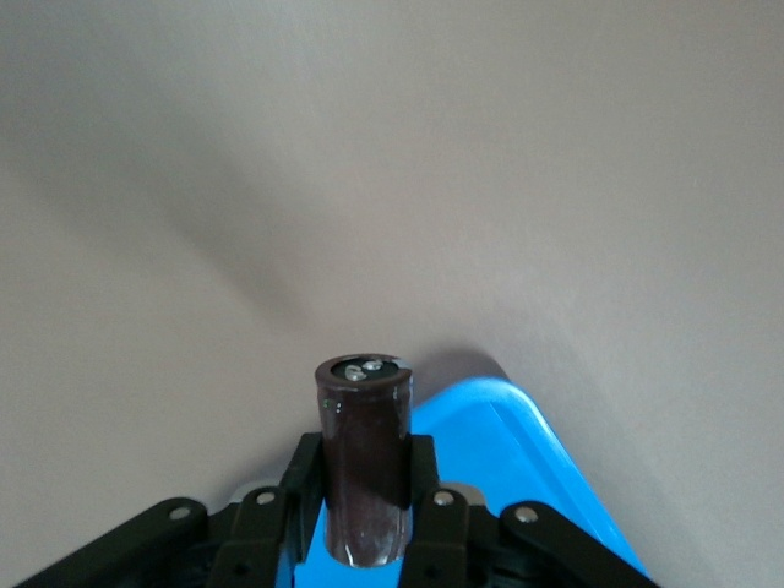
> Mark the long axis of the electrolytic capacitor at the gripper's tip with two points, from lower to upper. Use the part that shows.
(365, 568) and (364, 354)
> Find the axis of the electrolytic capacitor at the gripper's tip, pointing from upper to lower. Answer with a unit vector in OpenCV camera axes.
(-0.01, 0.98, 0.18)
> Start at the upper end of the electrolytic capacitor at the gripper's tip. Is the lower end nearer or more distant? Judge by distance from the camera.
More distant.
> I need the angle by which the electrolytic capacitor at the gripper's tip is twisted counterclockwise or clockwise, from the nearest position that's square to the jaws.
CW by 2°.
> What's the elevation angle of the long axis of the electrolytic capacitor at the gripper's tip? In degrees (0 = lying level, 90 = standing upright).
3°.
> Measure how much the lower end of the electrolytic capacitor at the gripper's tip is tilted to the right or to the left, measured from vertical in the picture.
0°.
